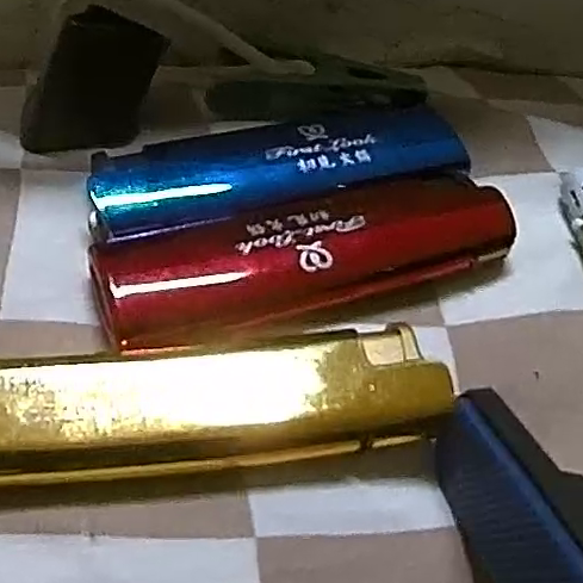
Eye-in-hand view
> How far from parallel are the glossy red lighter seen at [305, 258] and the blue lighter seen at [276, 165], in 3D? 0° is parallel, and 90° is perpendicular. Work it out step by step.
Ends: right [510, 204]; left [97, 305]
Axis, left to right (right, down, forward): x=0.90, y=-0.22, z=0.37
Other ends: right [463, 128]; left [88, 202]
Other axis, left to right: x=0.90, y=-0.23, z=0.36
Result: 0°
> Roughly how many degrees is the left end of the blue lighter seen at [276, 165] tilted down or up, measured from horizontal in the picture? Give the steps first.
Ends: left [88, 202]; right [463, 128]
Result: down by 11°
